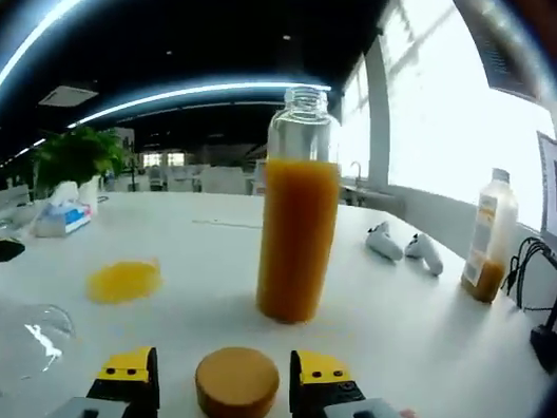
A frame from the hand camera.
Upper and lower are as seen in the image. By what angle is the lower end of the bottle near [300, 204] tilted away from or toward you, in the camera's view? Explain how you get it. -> Ends: lower [286, 322]; upper [300, 86]
Axis, upper to lower (right, down, forward): x=-0.05, y=0.99, z=0.14
Result: away from me by 9°
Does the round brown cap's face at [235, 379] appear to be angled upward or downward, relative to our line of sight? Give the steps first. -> Normal (right, down, forward): x=0.08, y=-0.98, z=-0.16
Result: upward
